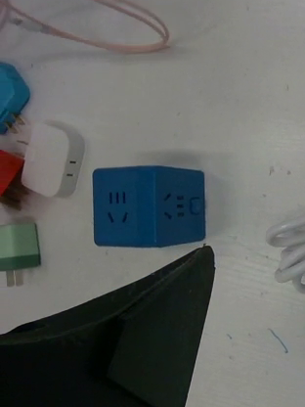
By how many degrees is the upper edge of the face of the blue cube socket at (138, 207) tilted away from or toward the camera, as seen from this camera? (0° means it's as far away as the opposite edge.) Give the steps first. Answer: Normal (right, down, forward): x=-0.64, y=0.00, z=-0.77
Result: 0 deg.
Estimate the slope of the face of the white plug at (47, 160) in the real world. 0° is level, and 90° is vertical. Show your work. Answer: Normal (right, down, forward): x=-0.65, y=-0.03, z=-0.76
Up: x=-0.66, y=0.01, z=-0.75
Result: 2 deg.
